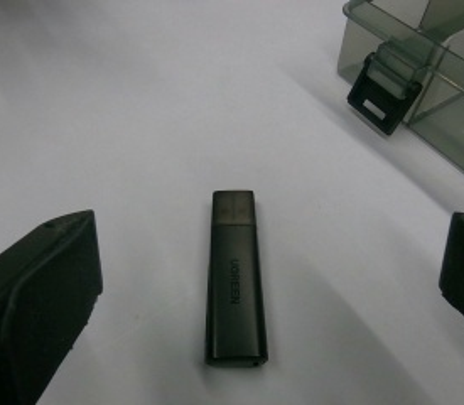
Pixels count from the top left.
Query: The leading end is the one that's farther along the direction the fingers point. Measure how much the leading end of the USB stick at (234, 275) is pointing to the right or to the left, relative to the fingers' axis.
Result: left by 3 deg
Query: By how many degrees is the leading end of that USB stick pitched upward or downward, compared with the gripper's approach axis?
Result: up by 36 deg
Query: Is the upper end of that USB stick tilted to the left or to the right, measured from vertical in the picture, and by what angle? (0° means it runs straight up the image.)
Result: left by 2 deg
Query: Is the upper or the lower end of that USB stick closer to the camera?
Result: lower
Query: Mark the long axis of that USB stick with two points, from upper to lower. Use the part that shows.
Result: (231, 191) and (238, 366)
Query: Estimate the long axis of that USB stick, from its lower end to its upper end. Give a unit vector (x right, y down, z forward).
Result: x=-0.03, y=-0.81, z=0.59
